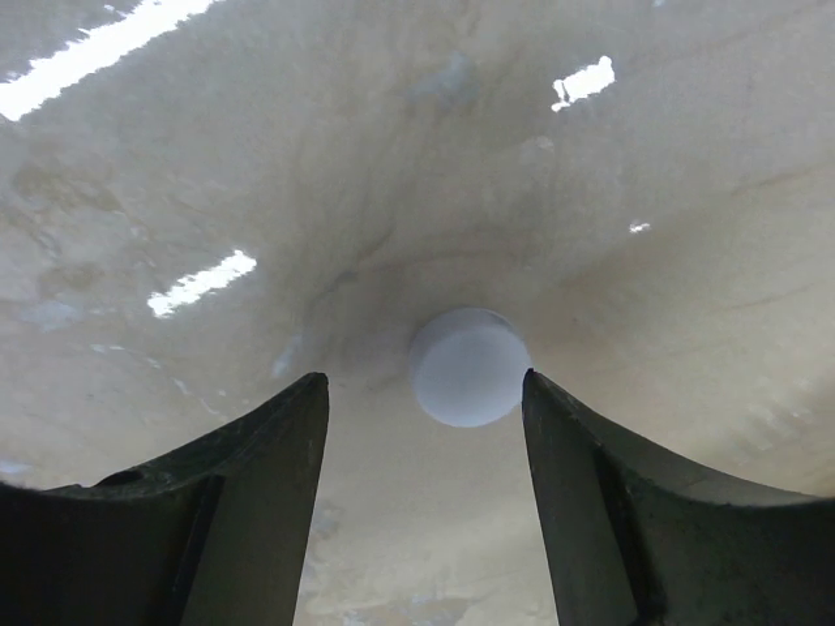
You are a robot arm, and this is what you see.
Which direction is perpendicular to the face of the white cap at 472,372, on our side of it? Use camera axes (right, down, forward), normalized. (0.13, 0.22, -0.97)
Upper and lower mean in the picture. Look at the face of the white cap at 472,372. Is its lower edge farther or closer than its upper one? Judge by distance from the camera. farther
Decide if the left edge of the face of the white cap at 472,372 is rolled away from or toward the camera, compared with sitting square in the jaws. toward
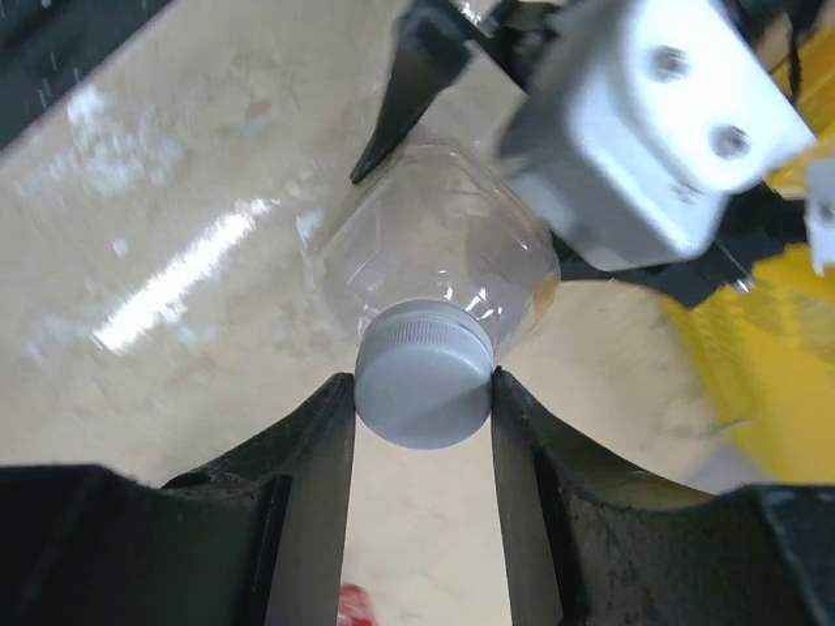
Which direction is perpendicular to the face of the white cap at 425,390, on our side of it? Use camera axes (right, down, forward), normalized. (0.02, 0.48, -0.88)
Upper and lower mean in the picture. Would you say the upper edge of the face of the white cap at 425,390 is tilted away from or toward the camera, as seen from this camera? toward
